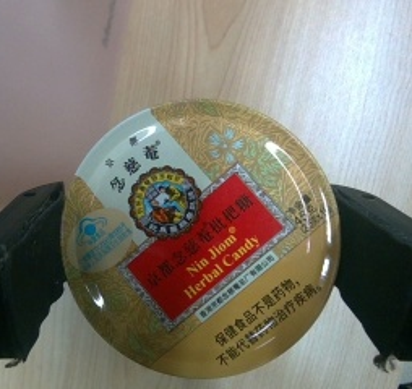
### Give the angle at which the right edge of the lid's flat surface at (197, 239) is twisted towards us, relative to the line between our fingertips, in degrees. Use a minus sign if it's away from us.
5

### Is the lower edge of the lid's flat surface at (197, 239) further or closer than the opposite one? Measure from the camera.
further

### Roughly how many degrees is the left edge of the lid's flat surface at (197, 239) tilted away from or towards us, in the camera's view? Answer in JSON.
{"direction": "none", "degrees": 0}

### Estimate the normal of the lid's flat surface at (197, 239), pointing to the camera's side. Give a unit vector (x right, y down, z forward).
(0.03, 0.08, -1.00)

